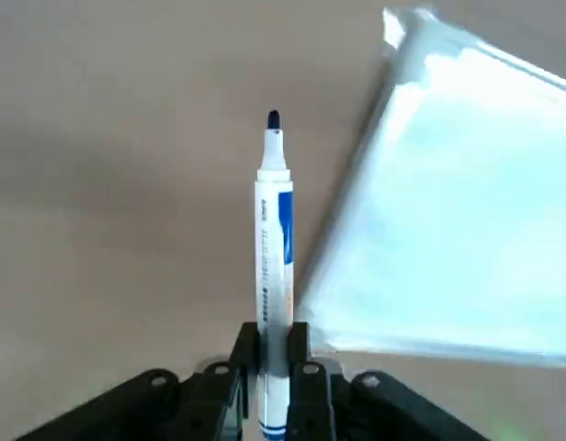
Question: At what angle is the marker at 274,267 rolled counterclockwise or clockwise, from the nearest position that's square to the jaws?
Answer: 1 degree CW

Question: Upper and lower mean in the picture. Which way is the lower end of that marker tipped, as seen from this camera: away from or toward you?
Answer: Away

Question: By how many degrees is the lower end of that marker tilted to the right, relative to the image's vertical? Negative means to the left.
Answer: 0

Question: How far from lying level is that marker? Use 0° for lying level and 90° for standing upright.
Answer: 20 degrees

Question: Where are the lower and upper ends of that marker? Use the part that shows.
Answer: 275,440 and 273,110

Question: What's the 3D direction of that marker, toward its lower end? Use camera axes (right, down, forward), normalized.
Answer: x=0.00, y=0.99, z=0.14

